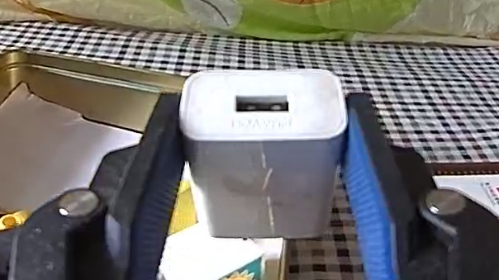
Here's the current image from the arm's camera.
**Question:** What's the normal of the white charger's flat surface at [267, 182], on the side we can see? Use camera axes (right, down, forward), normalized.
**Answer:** x=-0.01, y=0.79, z=-0.61

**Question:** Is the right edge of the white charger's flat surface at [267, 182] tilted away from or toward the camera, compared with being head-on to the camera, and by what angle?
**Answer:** 2° away

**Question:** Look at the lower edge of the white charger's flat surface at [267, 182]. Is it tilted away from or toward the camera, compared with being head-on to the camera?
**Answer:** away

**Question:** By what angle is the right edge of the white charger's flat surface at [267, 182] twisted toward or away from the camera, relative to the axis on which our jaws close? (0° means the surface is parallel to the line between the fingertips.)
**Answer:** 0°

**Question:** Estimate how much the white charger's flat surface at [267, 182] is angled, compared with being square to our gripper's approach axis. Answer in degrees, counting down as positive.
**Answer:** 19

